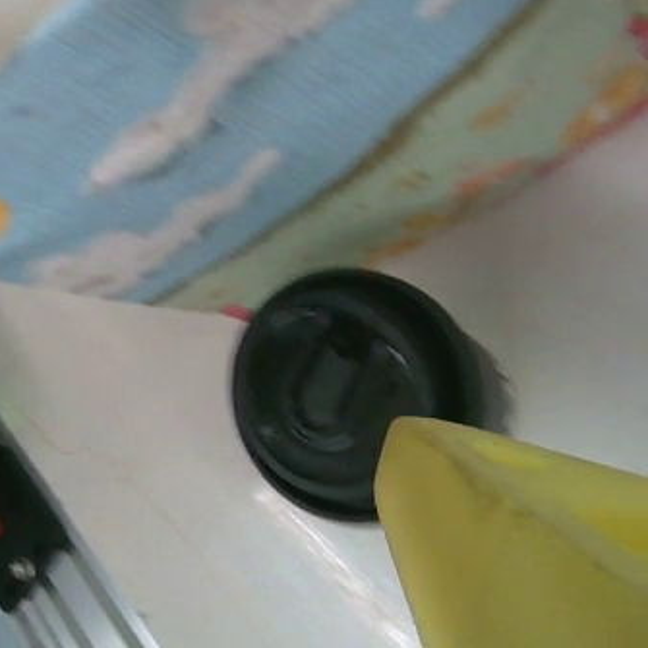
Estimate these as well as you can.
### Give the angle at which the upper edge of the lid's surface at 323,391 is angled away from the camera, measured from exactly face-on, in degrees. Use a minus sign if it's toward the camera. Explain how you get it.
Normal (right, down, forward): [-0.41, -0.07, -0.91]
Result: 0

